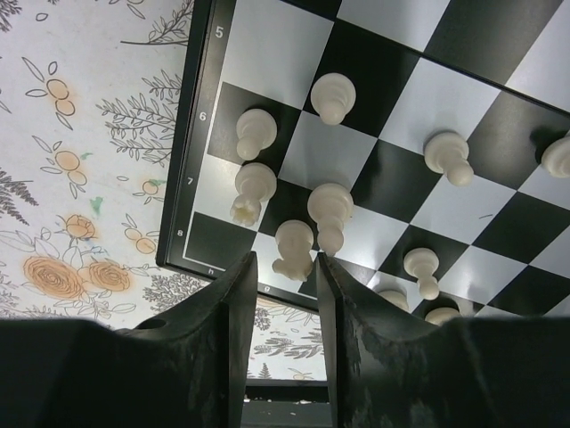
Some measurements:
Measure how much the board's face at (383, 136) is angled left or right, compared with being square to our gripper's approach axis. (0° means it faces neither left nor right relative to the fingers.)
Left by 6 degrees
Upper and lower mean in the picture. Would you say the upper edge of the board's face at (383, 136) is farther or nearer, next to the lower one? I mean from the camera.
Nearer
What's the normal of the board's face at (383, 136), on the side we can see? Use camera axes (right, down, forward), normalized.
x=-0.11, y=0.57, z=-0.81
